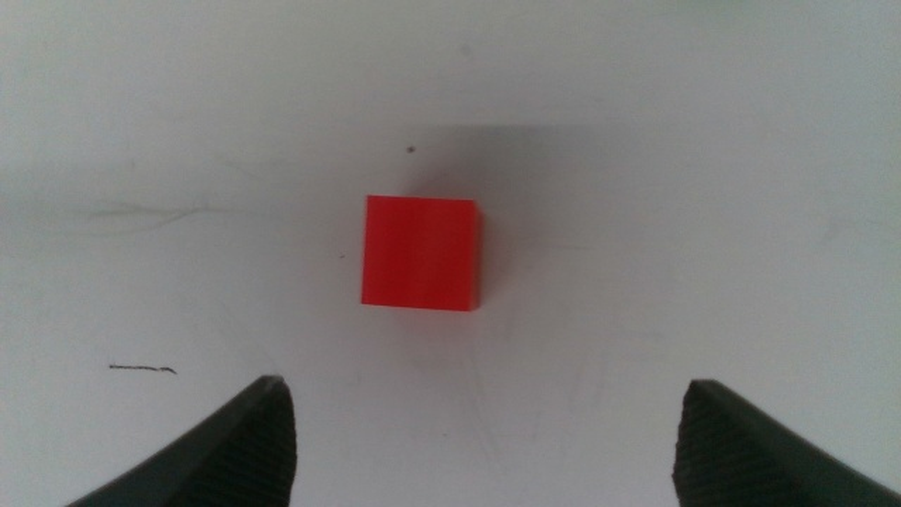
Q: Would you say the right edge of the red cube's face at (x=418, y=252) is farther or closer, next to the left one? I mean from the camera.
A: closer
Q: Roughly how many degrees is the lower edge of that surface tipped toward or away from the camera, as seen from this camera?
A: 2 degrees toward
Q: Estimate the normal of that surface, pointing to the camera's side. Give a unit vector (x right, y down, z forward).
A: (-0.11, -0.04, -0.99)
